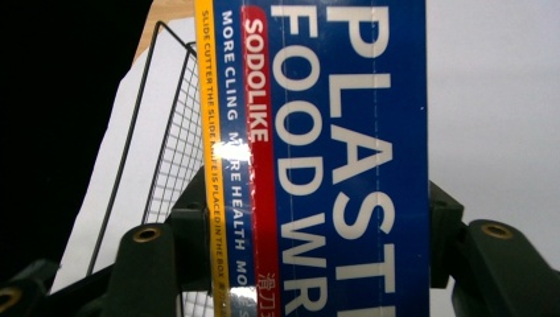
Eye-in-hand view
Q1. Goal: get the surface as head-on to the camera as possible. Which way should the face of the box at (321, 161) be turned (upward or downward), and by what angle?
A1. Turn it 7° up

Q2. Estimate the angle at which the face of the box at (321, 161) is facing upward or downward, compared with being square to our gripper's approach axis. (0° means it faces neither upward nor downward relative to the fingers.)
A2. 12° up

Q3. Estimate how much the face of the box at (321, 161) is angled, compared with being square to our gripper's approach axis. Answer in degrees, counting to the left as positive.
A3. -1

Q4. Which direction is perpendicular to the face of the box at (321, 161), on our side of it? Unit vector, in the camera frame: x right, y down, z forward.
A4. [0.02, 0.10, -0.99]

